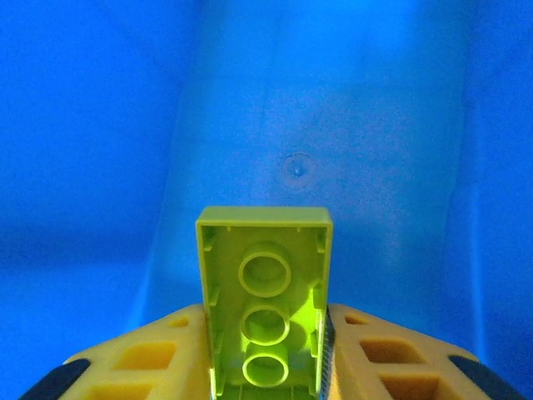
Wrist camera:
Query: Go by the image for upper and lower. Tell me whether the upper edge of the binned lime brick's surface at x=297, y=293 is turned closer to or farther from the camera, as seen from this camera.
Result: Closer
